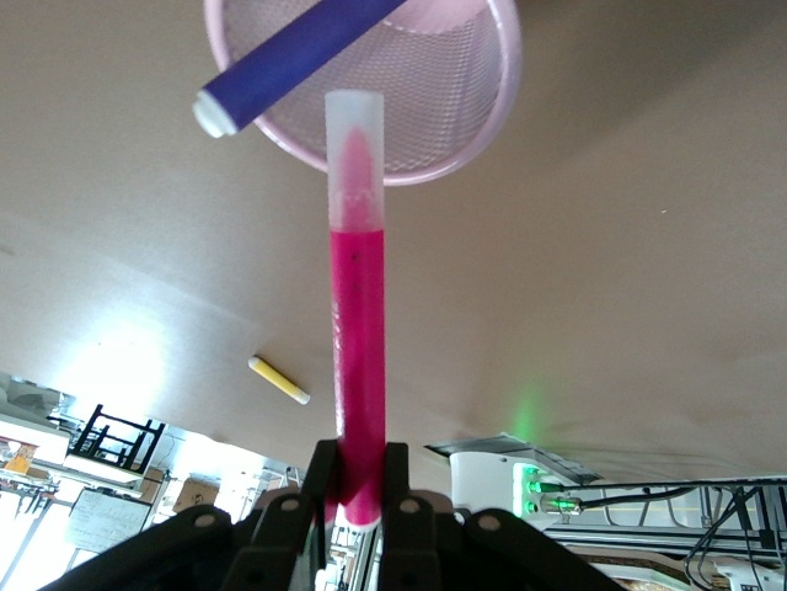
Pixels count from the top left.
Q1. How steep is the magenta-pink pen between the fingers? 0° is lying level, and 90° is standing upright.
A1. 43°.

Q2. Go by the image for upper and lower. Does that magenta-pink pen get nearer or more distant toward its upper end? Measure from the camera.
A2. Nearer.

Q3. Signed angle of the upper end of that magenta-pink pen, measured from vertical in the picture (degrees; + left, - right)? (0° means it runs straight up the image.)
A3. 1

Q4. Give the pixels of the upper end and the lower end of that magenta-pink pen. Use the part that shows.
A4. 354,90 and 363,530

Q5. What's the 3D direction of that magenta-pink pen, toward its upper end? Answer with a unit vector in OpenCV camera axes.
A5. x=0.00, y=-0.97, z=-0.25

